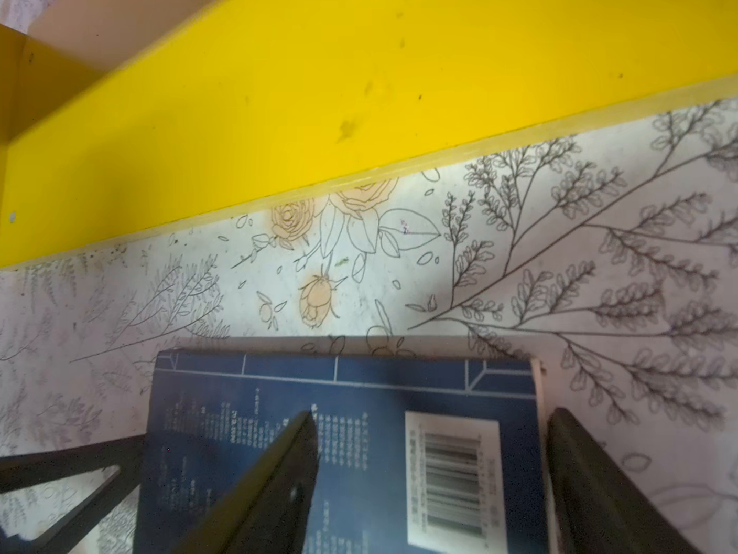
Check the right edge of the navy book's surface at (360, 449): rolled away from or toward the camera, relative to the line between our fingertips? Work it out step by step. Normal (right, down, forward): (-0.60, -0.06, -0.80)
Line between the fingertips: (0.99, 0.01, -0.17)
Result: Toward.
